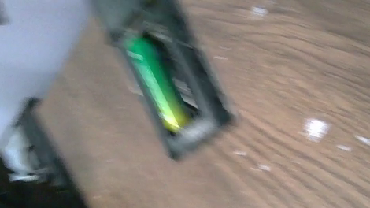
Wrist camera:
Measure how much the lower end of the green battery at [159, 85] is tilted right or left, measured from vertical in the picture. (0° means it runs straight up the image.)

26° right

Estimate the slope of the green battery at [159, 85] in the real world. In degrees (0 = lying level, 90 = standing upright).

21°

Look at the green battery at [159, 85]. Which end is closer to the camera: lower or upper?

The lower end

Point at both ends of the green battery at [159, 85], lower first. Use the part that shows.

[181, 130] and [135, 35]

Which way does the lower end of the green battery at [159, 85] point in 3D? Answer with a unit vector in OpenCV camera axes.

[0.42, 0.84, -0.35]

